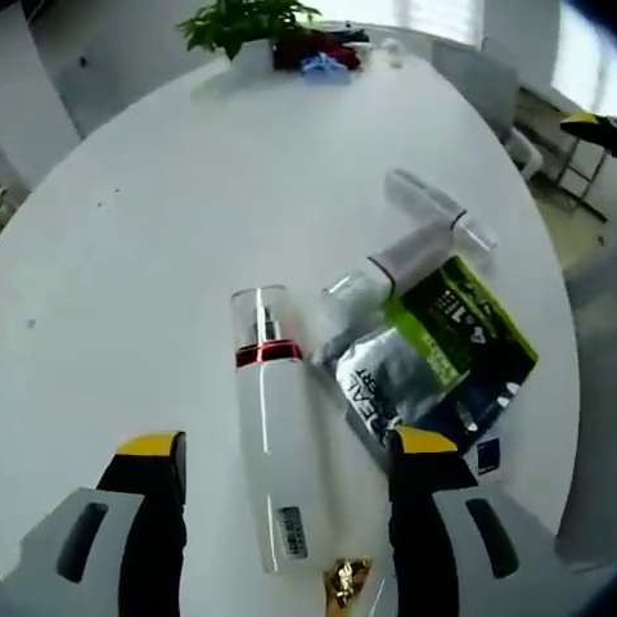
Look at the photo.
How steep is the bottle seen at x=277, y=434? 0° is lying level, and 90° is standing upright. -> 3°.
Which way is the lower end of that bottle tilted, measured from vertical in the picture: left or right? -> Right.
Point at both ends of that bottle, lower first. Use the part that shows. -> x=302, y=574 and x=256, y=288
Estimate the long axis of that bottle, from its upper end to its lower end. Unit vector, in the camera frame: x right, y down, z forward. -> (0.20, 0.88, -0.43)
